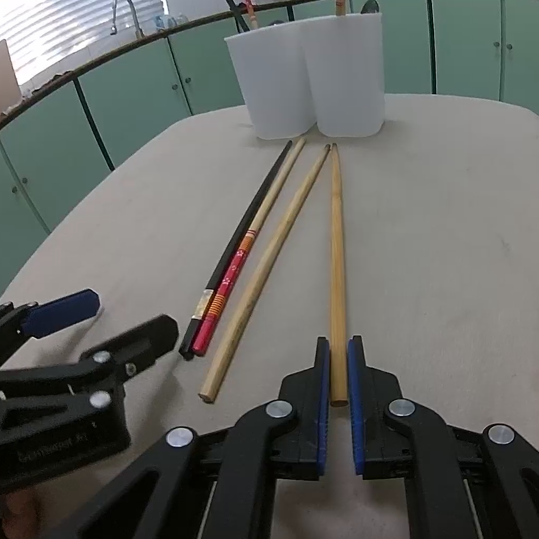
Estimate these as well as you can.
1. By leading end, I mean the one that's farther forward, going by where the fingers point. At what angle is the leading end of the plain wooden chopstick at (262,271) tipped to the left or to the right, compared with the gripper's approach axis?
14 degrees to the right
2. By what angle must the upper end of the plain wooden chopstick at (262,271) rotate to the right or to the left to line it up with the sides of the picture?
Turn it 26 degrees to the left
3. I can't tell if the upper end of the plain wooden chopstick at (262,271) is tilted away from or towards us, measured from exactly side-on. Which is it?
Away from us
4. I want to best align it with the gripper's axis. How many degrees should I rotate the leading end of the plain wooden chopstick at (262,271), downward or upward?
Turn it 31 degrees downward
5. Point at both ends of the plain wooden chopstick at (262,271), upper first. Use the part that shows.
(328,145) and (204,401)
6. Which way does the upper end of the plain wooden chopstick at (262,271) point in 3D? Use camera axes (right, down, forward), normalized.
x=0.34, y=-0.71, z=0.61
